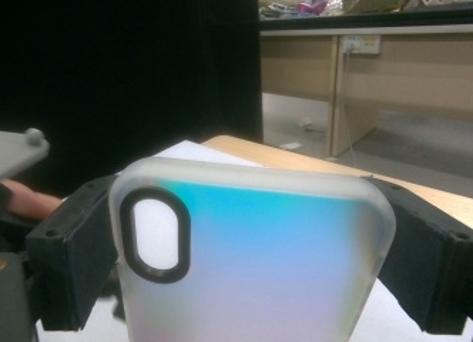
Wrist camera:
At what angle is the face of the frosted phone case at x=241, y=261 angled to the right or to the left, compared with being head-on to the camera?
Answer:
0°
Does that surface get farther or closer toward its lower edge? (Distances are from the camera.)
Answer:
farther
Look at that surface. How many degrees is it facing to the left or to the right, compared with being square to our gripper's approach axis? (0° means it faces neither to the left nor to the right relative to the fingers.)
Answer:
5° to the left
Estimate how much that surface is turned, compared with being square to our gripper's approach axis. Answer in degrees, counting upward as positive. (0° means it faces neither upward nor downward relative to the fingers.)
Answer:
-5
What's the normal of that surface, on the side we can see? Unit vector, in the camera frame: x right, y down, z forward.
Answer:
x=0.00, y=0.39, z=-0.92
